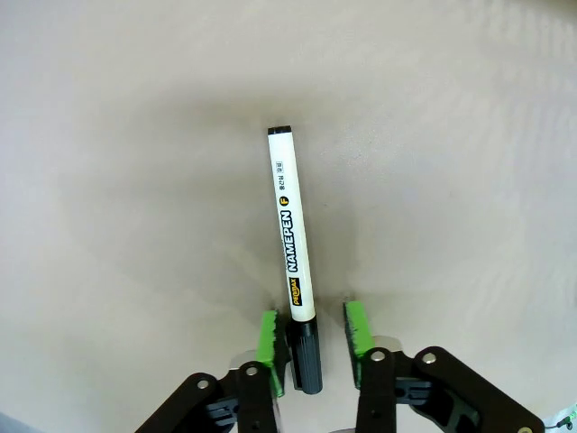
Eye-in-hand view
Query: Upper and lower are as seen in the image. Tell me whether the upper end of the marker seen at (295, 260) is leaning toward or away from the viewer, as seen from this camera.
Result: Toward
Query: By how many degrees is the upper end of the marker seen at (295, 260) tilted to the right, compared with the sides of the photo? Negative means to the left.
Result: -7
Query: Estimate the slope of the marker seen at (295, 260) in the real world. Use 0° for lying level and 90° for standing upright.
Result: 4°
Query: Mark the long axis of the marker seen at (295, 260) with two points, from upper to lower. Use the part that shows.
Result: (279, 126) and (310, 394)
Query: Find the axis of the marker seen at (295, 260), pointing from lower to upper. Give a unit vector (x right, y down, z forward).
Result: [-0.11, -0.97, -0.22]
